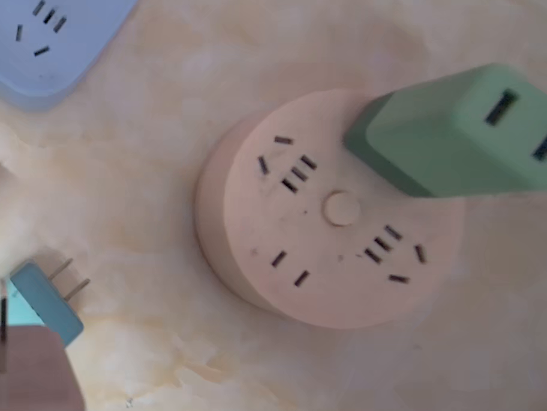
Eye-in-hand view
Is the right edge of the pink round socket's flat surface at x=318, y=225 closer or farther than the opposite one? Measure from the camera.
farther
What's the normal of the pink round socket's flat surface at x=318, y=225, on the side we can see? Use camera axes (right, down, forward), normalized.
[0.53, -0.02, -0.85]
